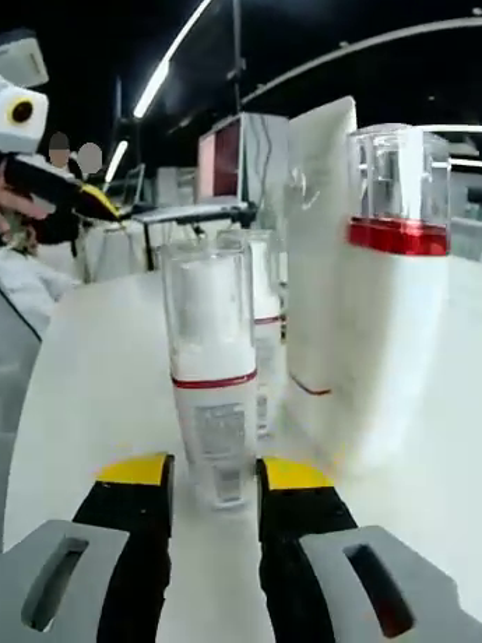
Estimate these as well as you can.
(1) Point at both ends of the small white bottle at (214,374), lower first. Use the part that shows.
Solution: (228,507) and (202,240)
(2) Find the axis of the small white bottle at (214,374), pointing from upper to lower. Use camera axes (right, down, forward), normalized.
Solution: x=0.06, y=0.95, z=0.32
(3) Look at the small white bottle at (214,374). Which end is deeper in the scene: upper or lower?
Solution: lower
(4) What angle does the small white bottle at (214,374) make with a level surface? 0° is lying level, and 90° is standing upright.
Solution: 85 degrees
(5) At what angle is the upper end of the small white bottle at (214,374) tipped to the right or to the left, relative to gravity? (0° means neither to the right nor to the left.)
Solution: 1 degree left
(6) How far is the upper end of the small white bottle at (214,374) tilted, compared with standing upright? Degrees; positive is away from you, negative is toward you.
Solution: 5
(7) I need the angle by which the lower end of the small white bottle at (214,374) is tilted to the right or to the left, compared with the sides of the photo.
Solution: 6 degrees right
